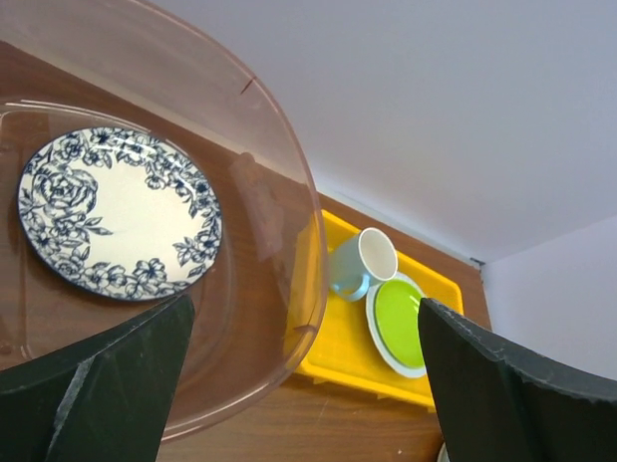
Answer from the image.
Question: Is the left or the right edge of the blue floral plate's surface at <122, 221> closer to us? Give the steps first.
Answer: Normal (right, down, forward): [0.61, -0.40, -0.69]
Result: The left edge

